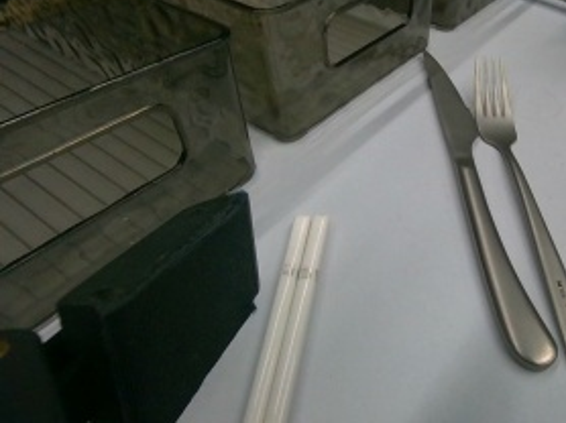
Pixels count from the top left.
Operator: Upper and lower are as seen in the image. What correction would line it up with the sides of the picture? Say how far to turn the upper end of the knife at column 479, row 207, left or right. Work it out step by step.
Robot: Ends: upper column 432, row 50; lower column 528, row 373
Result: Turn it right by 17 degrees
